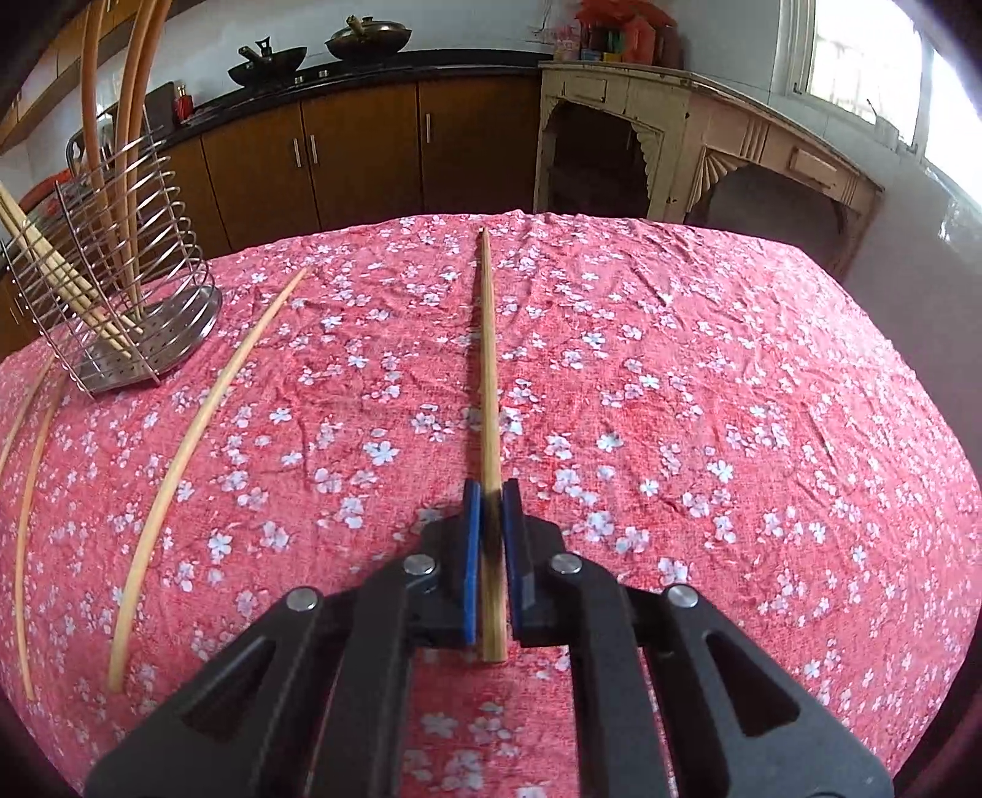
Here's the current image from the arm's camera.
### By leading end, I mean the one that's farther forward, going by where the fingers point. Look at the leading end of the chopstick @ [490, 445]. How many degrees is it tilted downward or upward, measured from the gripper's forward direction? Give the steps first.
Ends: upper [485, 227]; lower [494, 662]
Axis, lower to upper (right, down, forward): (-0.02, -0.76, 0.65)
Fingers: (0.00, -0.25, 0.97)
Result: upward by 35°

